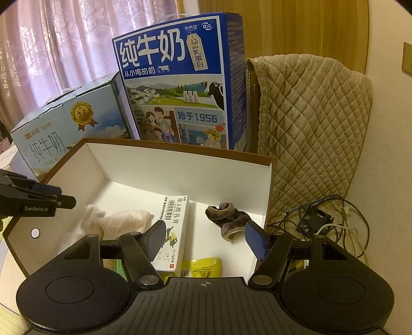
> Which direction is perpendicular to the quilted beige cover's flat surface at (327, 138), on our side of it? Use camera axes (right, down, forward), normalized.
x=0.13, y=0.54, z=-0.83
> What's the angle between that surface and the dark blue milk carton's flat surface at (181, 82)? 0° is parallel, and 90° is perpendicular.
34°.
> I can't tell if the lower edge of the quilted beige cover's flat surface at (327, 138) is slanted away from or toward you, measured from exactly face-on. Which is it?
Away.
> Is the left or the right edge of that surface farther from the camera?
Right.
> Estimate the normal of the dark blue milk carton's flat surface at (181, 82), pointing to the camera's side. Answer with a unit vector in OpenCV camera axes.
x=-0.42, y=0.63, z=-0.66
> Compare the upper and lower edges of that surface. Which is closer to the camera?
Upper.
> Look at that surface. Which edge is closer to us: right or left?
Right.
